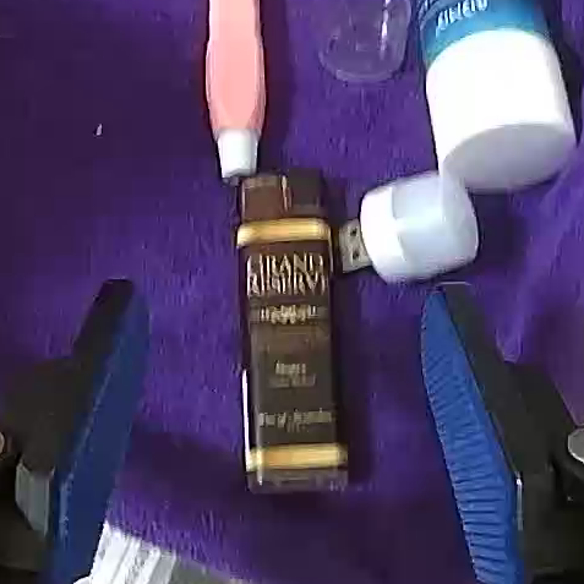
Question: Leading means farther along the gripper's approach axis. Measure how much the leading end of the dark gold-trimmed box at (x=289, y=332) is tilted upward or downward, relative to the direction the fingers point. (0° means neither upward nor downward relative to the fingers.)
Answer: 41° upward

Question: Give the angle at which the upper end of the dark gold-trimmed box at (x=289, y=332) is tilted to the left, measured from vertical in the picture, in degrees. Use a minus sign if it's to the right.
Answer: 4

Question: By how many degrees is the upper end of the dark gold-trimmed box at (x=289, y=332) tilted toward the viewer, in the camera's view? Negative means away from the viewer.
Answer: -18

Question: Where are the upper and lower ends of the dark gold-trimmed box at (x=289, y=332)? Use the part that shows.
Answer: (x=279, y=170) and (x=299, y=493)

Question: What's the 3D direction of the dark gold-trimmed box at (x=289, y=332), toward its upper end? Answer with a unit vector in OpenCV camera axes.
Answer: [-0.06, -0.94, 0.34]

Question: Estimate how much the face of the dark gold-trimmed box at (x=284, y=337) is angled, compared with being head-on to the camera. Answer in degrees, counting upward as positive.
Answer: 16

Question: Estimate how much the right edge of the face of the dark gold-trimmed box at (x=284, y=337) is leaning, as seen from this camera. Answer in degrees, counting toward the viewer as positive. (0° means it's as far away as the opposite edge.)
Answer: 4

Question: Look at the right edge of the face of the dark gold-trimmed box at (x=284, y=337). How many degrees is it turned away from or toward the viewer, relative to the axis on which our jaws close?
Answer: 4° toward the viewer

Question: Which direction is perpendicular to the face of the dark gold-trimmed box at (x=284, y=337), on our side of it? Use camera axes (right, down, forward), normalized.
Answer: [-0.05, -0.34, -0.94]

